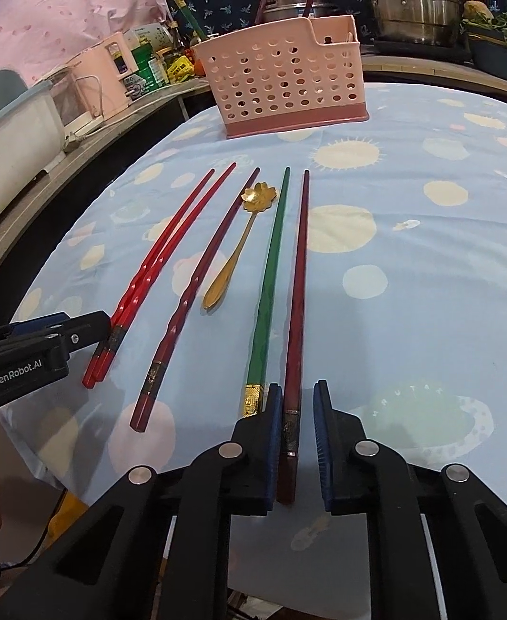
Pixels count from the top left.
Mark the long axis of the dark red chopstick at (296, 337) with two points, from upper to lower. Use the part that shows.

(306, 170) and (285, 504)

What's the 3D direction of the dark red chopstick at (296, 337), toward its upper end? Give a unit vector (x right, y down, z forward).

(0.13, -0.81, 0.56)

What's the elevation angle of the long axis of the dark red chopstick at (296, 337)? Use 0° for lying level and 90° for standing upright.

1 degree.

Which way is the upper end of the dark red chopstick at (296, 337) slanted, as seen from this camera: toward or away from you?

Away from me.

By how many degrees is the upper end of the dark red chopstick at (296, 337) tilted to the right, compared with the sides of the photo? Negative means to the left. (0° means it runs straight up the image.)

4

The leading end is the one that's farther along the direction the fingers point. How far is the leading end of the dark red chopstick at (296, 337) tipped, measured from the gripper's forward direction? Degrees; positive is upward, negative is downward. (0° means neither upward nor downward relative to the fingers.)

42

